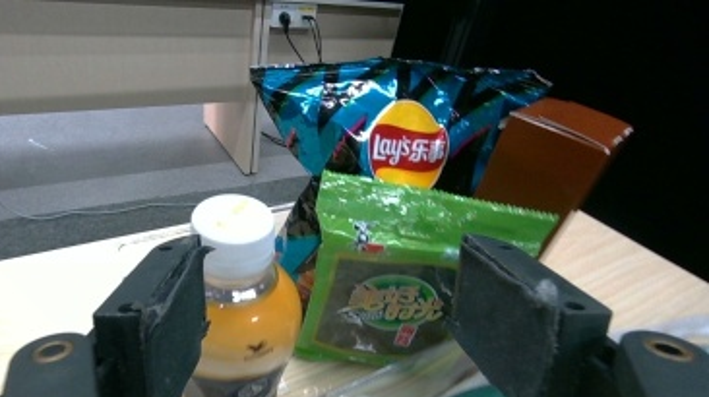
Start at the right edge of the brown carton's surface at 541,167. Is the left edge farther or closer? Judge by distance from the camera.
Farther
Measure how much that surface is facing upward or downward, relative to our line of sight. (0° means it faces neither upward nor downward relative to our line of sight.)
17° downward
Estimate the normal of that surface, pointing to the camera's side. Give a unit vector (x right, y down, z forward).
(-0.59, 0.33, -0.73)
